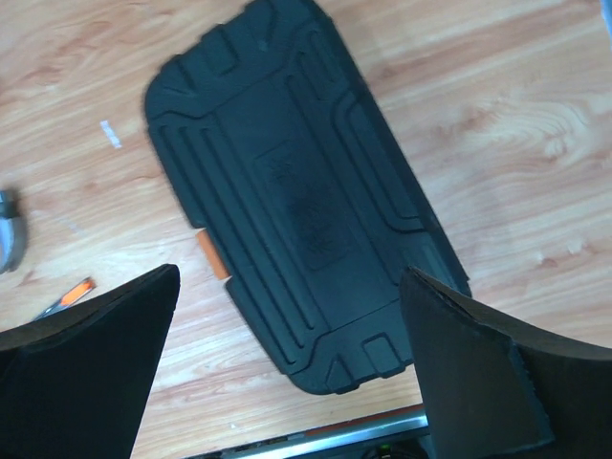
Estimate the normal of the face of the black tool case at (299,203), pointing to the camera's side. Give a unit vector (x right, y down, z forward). x=-0.13, y=0.12, z=-0.98
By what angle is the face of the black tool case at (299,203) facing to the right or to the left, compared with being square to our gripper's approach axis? Left by 11°
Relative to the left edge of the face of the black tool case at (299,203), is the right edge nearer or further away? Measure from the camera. Nearer
